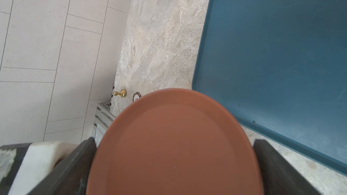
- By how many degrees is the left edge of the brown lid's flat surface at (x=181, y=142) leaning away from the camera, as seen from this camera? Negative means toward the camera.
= 7
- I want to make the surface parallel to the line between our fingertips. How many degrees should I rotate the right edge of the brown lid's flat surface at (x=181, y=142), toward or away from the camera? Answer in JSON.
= {"turn": "away", "degrees": 9}
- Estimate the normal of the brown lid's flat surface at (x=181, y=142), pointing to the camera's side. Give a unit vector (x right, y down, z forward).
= x=-0.16, y=-0.19, z=-0.97
